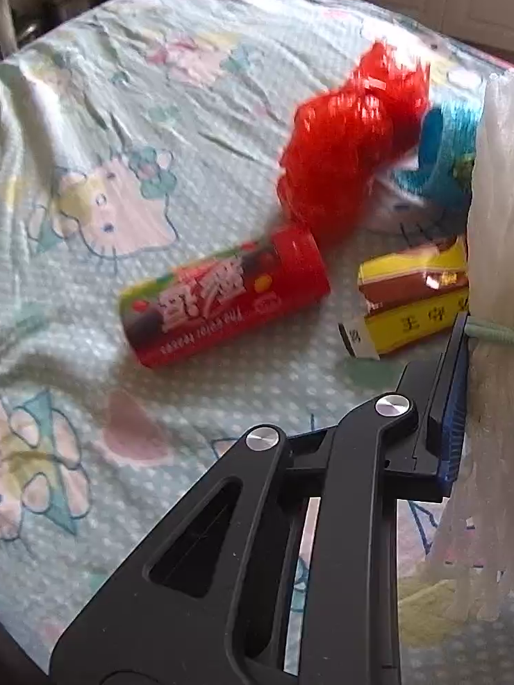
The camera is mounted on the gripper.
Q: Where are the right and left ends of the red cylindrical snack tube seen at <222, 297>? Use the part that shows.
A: <321, 257> and <126, 338>
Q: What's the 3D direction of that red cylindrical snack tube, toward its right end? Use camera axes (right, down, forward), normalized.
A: [0.92, -0.40, -0.06]
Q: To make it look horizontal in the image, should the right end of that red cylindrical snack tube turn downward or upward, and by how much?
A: Turn it down by 22°.
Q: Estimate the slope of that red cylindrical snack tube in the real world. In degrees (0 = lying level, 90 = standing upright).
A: 0°.
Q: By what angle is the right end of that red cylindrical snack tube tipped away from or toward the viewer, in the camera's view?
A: Toward by 6°.
